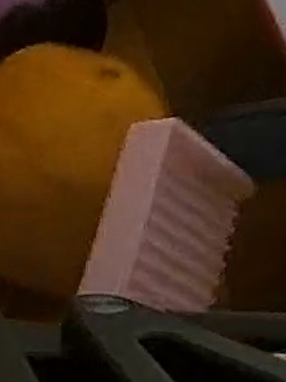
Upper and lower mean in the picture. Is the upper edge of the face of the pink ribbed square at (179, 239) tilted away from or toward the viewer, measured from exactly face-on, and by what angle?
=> Away by 1 deg.
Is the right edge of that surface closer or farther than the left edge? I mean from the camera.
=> Farther.
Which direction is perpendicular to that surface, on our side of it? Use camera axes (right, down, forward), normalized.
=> [0.79, -0.05, -0.61]
